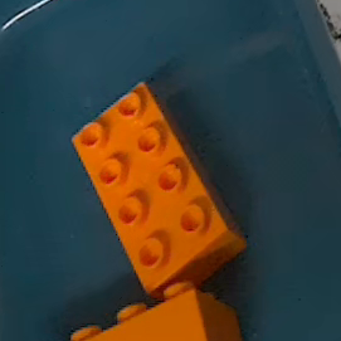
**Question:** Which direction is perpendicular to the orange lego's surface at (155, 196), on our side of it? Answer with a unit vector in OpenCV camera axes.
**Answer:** [-0.47, -0.30, -0.83]

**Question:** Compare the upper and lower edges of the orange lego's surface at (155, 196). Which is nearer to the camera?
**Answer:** lower

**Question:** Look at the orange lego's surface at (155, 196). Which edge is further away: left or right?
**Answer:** left

